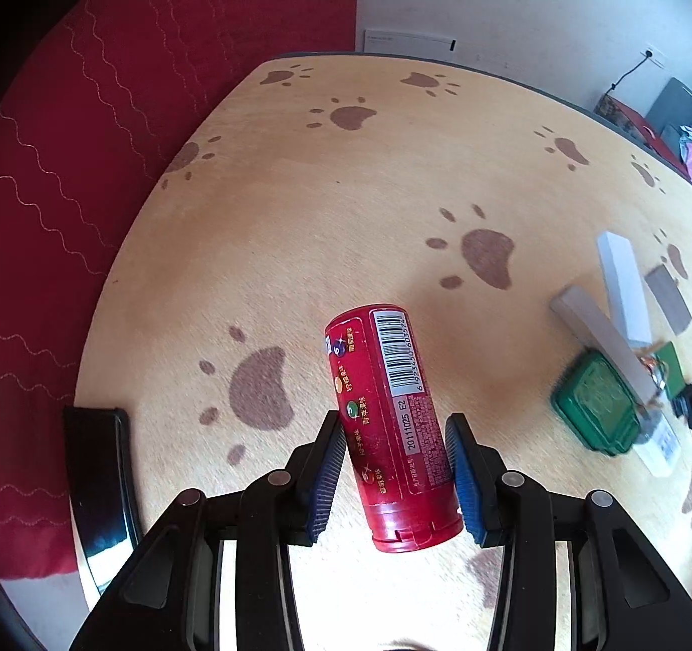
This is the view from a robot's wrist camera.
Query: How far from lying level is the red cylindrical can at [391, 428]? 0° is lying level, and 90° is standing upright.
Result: 2 degrees
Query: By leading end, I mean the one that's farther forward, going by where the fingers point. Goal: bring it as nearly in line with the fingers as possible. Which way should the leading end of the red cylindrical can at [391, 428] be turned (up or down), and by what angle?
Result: turn it 57 degrees down
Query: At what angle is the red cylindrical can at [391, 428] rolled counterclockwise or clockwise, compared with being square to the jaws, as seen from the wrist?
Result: 15 degrees counterclockwise
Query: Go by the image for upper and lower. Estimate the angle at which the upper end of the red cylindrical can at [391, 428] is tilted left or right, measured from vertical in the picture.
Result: 12 degrees left
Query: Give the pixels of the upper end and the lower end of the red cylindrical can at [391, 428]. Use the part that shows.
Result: [365, 306] and [419, 549]
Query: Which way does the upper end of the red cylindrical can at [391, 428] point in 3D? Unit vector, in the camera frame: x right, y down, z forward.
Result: (-0.16, -0.92, 0.36)
